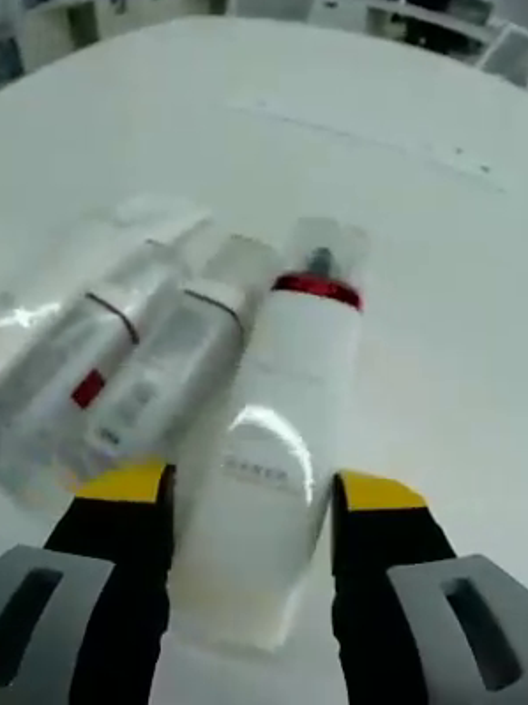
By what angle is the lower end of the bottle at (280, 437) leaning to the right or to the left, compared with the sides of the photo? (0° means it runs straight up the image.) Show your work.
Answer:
Ends: lower (216, 645); upper (326, 219)
Result: left by 15 deg
